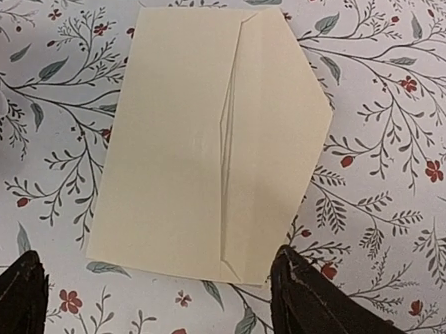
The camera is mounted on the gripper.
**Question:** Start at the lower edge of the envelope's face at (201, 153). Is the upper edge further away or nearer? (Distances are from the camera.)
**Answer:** further away

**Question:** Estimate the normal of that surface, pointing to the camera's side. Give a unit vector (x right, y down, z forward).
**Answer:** [0.01, -0.23, -0.97]

